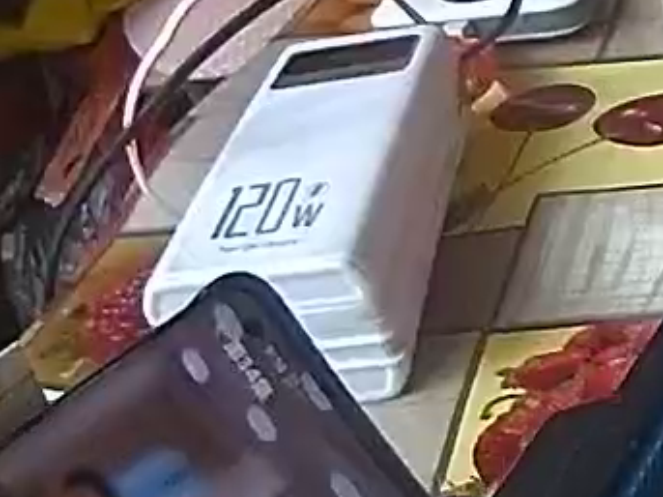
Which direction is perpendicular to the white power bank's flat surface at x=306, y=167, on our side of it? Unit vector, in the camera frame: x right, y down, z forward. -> x=-0.29, y=-0.83, z=-0.47
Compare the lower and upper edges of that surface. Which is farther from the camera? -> the upper edge
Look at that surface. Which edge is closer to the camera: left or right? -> the right edge
